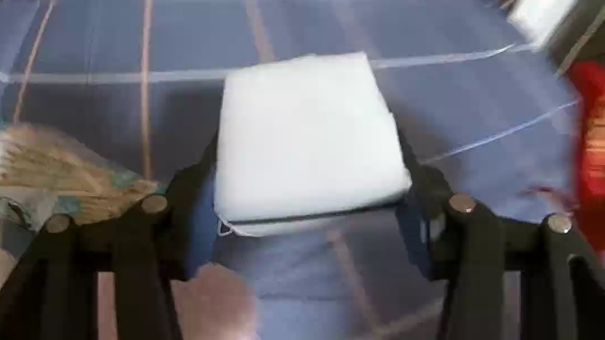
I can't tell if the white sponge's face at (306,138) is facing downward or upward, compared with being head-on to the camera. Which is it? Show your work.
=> Normal (right, down, forward): [-0.11, -0.47, -0.88]
Result: up
